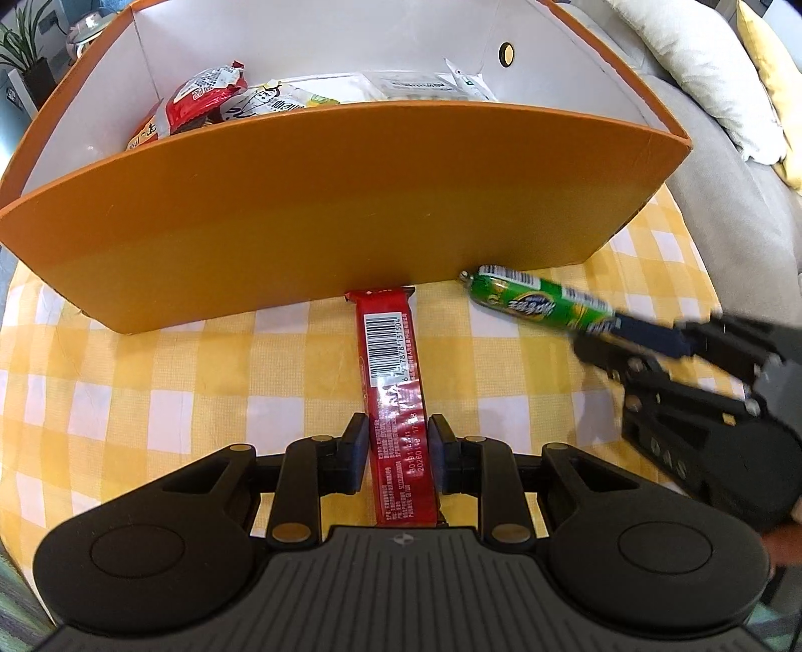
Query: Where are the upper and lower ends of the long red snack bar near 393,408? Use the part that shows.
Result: 379,288 and 409,528
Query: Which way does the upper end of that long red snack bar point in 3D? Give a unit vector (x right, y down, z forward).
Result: x=-0.12, y=-0.88, z=0.47
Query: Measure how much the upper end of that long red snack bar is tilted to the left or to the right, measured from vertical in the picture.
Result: 7 degrees to the left.
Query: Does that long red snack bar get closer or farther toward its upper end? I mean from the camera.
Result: Farther.
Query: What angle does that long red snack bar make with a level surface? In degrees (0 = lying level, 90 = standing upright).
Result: 7 degrees.
